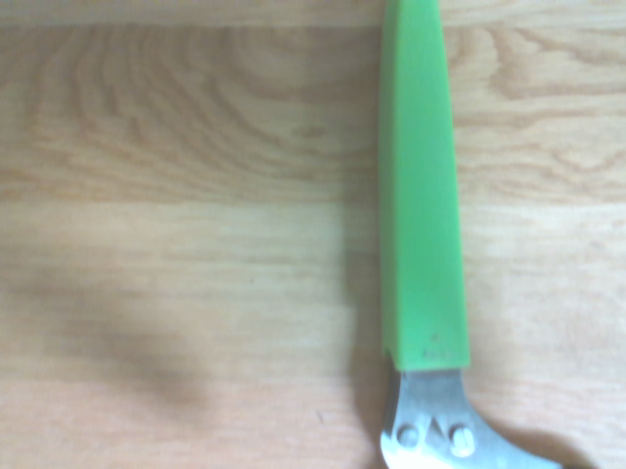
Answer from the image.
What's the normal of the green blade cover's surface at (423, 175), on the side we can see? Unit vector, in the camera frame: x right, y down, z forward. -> x=-0.02, y=-0.01, z=-1.00
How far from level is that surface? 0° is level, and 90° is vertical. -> 2 degrees.
